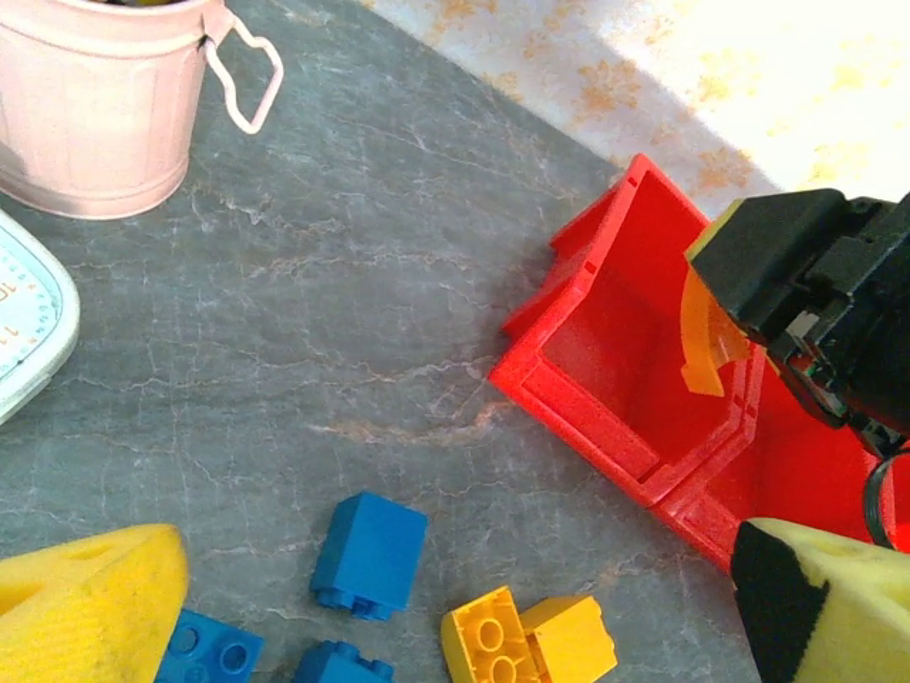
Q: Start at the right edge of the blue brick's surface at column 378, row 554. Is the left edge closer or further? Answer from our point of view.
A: closer
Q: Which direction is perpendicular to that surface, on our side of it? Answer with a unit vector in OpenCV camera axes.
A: [0.49, -0.39, -0.78]
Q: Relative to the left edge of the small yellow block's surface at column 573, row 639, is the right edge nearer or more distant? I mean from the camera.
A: more distant
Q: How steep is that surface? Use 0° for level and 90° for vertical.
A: 0°
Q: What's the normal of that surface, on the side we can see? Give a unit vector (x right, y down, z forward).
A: [0.49, -0.39, -0.78]
